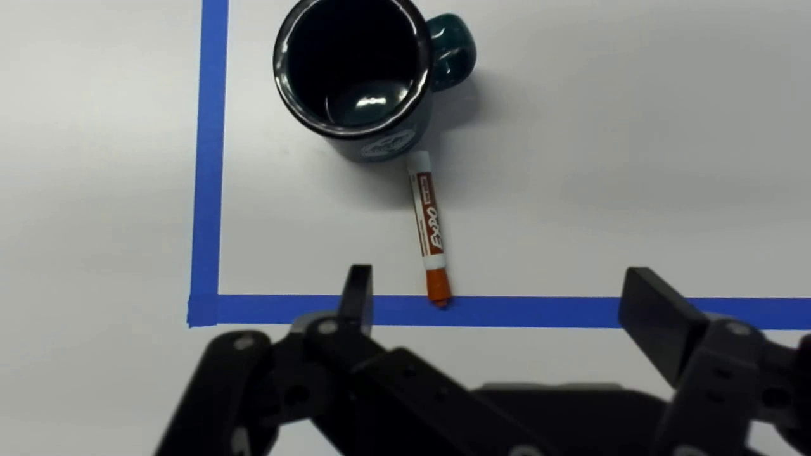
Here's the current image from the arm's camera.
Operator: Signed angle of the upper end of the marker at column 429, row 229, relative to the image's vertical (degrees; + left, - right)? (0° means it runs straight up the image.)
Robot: 8
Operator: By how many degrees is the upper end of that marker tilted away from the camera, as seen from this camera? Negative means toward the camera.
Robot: 7
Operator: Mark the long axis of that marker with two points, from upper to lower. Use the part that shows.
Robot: column 418, row 150 and column 440, row 307
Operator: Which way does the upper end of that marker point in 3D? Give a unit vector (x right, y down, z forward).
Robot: (-0.13, -0.98, 0.14)
